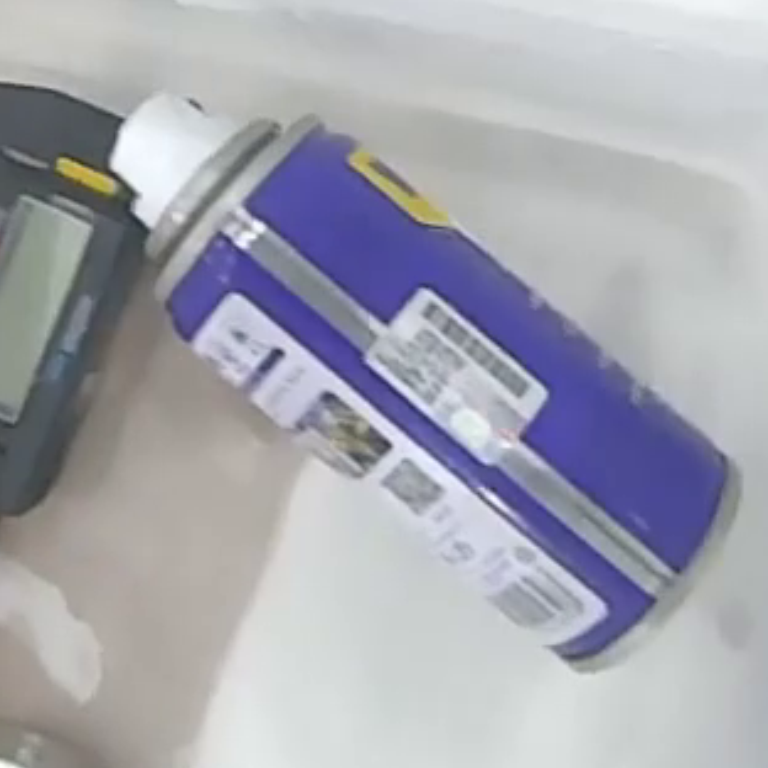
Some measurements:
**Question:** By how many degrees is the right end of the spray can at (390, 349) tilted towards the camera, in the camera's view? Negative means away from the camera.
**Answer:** -1

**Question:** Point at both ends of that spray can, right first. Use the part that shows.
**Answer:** (672, 600) and (130, 115)

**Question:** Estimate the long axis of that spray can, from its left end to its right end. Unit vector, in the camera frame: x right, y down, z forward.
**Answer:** [0.75, 0.66, 0.03]

